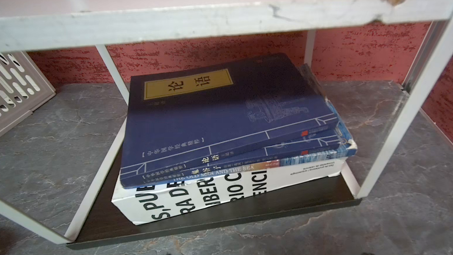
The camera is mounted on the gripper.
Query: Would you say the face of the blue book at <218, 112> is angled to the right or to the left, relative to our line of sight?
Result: left
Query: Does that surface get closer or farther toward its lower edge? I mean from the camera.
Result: closer
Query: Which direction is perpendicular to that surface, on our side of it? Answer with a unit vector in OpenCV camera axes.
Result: (-0.12, -0.70, -0.70)
